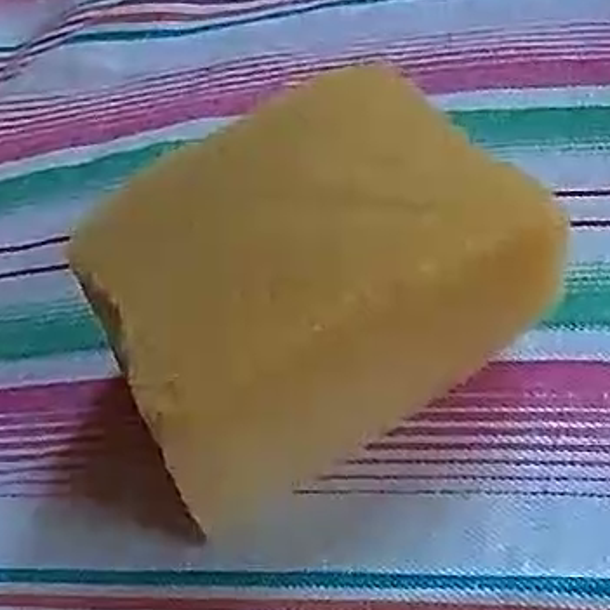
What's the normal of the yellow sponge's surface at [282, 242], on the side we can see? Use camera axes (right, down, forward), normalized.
(-0.30, -0.61, -0.73)

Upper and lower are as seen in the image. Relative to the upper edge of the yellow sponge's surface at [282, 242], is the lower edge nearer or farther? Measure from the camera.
nearer

